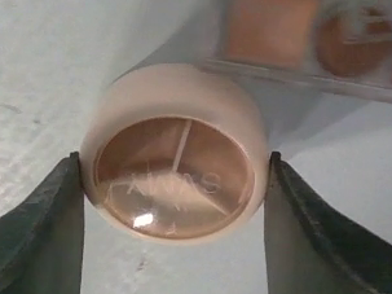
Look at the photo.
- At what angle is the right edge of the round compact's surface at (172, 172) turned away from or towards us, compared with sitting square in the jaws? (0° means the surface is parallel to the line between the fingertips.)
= towards us by 2 degrees
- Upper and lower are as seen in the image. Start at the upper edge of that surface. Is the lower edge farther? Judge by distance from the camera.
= yes
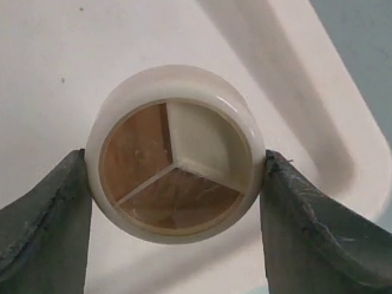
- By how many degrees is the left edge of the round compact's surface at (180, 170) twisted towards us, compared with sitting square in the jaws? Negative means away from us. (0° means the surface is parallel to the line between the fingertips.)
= -2
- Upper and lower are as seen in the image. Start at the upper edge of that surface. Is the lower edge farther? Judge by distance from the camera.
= yes
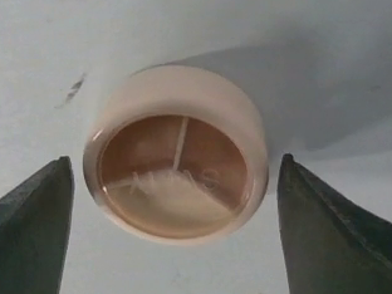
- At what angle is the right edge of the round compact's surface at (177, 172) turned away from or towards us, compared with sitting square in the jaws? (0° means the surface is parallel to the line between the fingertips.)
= towards us by 6 degrees
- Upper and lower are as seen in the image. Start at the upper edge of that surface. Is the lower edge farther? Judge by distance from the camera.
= yes
